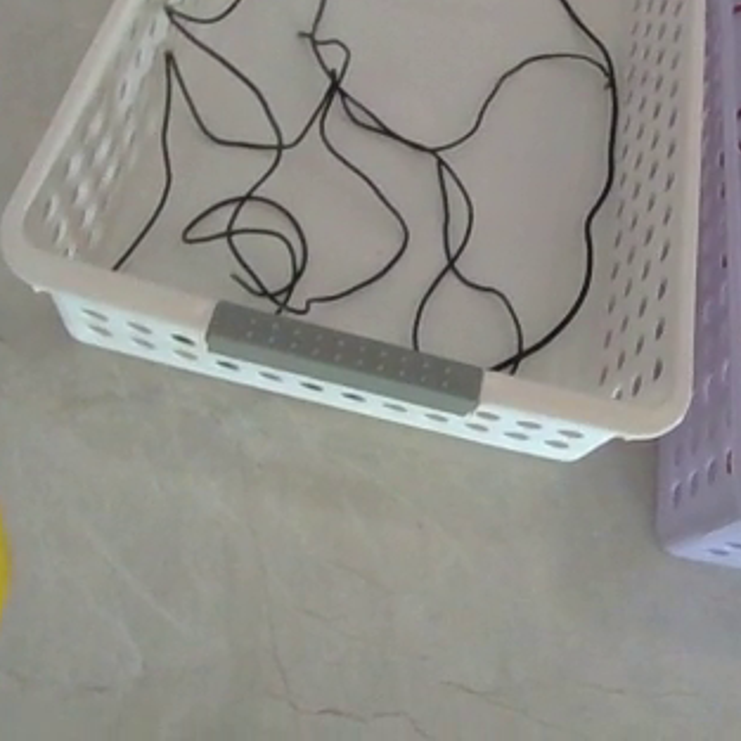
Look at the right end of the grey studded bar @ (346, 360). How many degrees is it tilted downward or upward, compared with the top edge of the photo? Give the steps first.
Ends: right (481, 397); left (209, 323)
Result: 15° downward.

